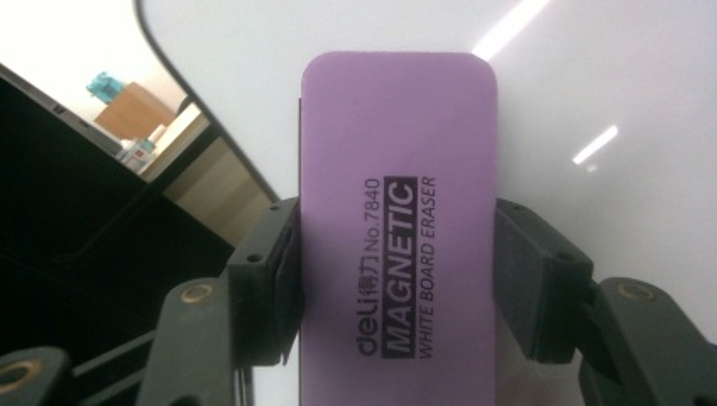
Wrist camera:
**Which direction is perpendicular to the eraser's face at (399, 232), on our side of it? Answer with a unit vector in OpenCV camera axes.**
(-0.10, 0.02, -1.00)

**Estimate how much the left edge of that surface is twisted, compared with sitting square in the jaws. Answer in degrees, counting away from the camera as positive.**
6

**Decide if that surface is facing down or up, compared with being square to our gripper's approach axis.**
Up

